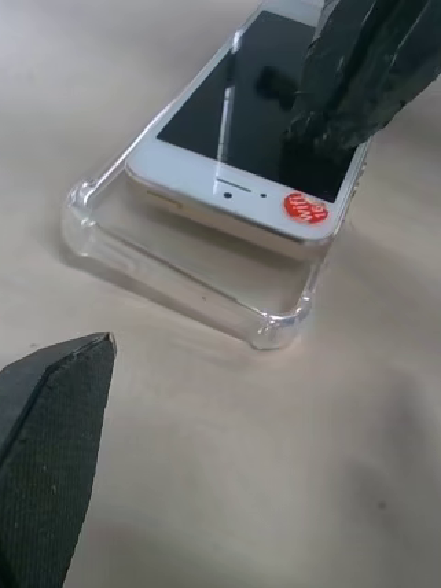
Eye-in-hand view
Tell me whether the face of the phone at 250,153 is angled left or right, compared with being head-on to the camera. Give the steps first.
Normal (right, down, forward): (0.09, -0.63, -0.77)
Result: Right
